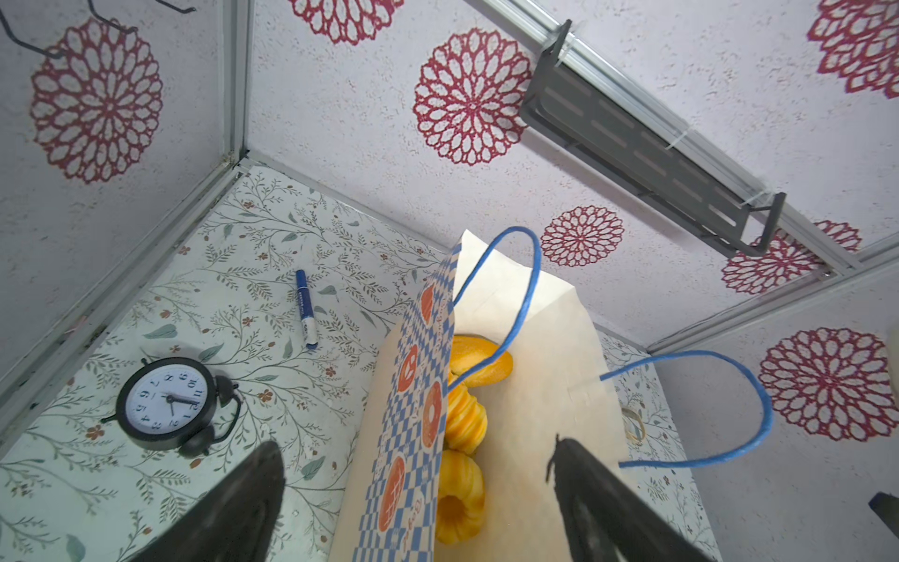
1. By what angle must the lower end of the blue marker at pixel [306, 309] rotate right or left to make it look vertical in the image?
Turn it 10° left.
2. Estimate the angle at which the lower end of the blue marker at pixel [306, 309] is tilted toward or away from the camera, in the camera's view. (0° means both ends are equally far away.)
30° toward the camera.
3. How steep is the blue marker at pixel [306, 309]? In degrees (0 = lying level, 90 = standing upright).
2°.
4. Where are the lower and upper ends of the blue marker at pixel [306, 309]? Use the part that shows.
[313, 349] and [299, 270]
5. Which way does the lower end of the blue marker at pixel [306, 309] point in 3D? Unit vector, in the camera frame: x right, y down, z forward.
[0.38, 0.82, -0.44]
